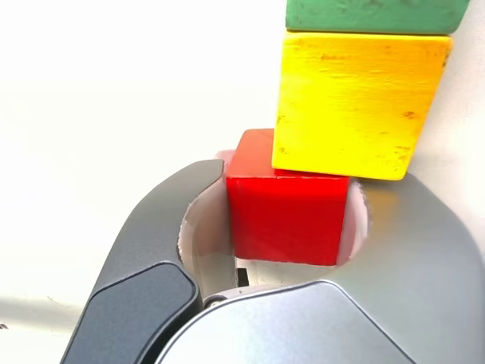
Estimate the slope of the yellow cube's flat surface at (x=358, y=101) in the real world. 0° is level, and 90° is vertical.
2°
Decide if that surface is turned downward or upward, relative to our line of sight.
downward
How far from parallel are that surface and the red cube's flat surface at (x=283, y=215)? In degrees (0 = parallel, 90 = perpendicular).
4°
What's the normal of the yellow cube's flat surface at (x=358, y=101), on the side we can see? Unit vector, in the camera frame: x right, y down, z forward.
[-0.19, 0.49, -0.85]
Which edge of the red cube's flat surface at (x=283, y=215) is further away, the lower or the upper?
the lower edge
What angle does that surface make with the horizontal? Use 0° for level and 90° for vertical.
5°
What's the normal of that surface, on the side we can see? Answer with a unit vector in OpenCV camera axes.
[-0.14, 0.45, -0.88]
